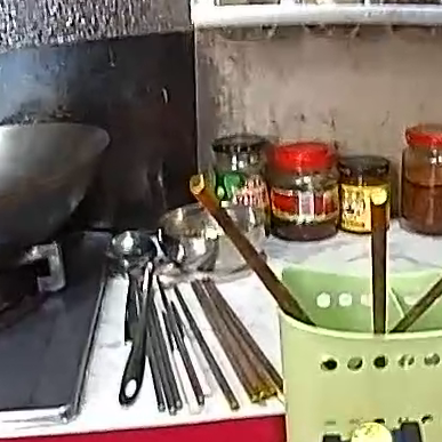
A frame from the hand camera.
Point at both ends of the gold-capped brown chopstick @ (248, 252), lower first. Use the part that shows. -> (307, 327) and (190, 177)
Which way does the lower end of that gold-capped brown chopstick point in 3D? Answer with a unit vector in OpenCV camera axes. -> (0.48, 0.62, 0.62)
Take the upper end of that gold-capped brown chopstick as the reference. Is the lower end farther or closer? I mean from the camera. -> farther
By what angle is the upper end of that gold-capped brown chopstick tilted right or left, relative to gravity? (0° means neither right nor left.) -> left by 28 deg
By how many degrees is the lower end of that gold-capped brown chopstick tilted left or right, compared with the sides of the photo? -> right by 38 deg
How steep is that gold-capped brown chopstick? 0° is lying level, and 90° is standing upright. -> 54 deg
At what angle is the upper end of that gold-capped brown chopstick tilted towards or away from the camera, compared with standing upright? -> towards the camera by 26 deg
